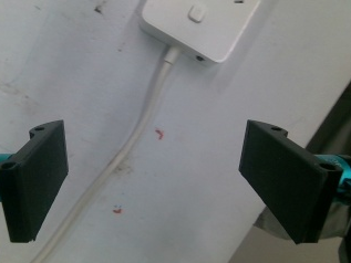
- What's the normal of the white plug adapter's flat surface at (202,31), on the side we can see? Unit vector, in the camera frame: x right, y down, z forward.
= [0.19, 0.14, -0.97]
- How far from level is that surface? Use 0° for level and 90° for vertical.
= 1°
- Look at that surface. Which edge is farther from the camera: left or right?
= right
